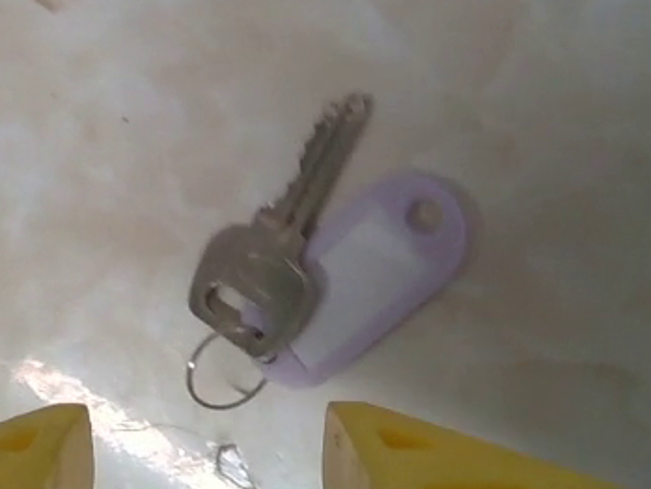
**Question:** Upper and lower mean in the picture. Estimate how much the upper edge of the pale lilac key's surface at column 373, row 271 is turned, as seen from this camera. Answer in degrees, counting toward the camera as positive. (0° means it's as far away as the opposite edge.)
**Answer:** 4

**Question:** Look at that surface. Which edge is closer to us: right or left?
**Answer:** the right edge

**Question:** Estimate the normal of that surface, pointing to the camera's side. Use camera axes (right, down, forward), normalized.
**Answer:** [-0.26, 0.04, -0.97]

